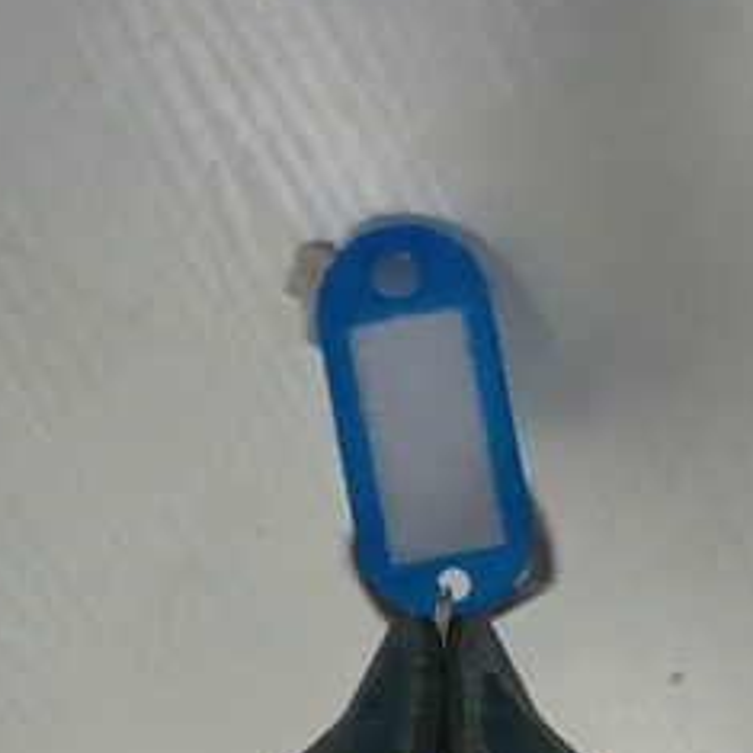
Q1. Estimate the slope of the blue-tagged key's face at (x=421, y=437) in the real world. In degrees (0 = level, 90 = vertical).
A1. 25°.

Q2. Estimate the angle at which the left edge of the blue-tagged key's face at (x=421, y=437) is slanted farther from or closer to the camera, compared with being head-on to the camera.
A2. 6° farther.

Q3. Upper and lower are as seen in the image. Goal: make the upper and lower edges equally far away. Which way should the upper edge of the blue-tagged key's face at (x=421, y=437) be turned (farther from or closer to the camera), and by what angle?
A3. Turn it 5° farther from the camera.

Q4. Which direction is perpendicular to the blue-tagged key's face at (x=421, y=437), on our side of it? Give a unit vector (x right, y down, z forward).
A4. [-0.14, 0.05, -0.99]

